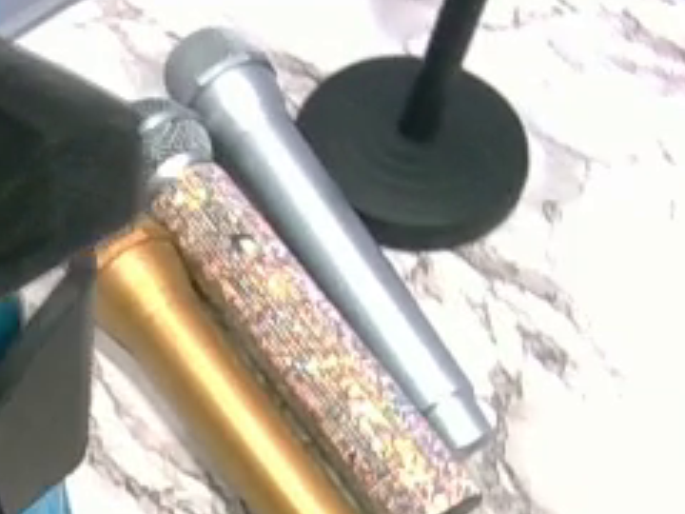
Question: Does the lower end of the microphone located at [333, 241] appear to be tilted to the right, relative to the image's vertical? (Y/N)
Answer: Y

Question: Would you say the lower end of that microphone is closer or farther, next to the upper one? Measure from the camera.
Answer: closer

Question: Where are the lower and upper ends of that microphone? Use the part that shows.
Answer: [480, 445] and [185, 38]

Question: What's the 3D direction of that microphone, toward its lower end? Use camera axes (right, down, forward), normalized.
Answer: x=0.55, y=0.76, z=-0.36

